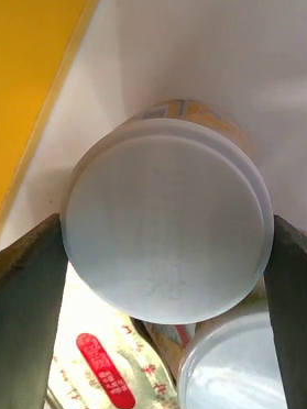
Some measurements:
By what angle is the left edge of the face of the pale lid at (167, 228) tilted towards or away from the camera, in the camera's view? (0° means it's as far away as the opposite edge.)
8 degrees away
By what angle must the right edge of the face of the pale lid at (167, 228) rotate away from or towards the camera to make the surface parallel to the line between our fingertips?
Turn it 7 degrees away from the camera
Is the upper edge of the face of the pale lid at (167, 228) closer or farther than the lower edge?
Closer
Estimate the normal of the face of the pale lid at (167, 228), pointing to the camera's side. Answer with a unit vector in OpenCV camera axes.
(-0.16, 0.28, -0.95)
